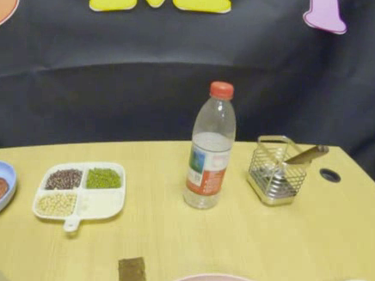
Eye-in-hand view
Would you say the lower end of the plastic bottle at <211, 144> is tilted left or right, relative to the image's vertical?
left
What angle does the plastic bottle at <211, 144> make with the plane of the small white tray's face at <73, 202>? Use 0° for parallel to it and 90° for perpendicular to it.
83°
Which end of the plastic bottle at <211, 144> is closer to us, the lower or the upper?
upper
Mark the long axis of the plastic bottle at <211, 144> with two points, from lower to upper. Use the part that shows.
<196, 208> and <222, 81>
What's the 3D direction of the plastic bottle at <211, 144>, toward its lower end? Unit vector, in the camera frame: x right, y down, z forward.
x=-0.14, y=0.93, z=0.35
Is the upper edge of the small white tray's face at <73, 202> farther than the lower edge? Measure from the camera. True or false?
true
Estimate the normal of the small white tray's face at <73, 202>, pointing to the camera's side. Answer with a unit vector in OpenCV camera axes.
x=0.13, y=-0.88, z=-0.46
